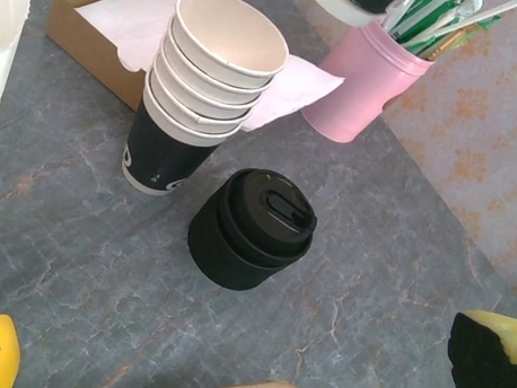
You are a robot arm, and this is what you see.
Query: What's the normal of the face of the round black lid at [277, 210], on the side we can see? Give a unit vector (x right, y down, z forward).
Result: x=0.53, y=-0.56, z=-0.64
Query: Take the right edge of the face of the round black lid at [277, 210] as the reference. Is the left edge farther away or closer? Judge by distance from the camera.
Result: closer
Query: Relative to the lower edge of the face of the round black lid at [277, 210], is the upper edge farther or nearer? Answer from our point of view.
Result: farther
